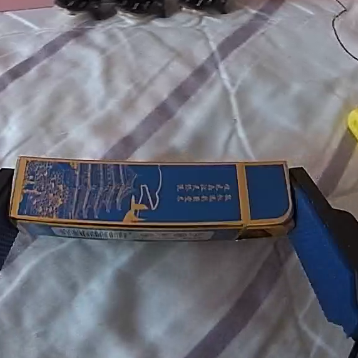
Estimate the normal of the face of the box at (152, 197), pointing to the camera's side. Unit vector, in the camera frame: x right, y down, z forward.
(0.10, -0.38, -0.92)
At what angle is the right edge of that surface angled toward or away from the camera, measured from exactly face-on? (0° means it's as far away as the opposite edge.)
Away by 3°.
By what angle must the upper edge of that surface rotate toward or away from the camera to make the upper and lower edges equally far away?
Turn it toward the camera by 20°.
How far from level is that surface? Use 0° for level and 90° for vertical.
3°.
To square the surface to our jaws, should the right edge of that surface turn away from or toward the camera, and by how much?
Turn it toward the camera by 1°.
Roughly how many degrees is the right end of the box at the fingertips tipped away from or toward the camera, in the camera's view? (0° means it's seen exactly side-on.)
Away by 3°.
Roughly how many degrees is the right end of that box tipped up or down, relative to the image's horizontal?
Down by 1°.
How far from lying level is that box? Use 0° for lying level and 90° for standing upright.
2°.
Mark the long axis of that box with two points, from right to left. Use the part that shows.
(292, 198) and (10, 195)
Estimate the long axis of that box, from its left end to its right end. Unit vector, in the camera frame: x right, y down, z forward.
(0.99, 0.00, 0.11)
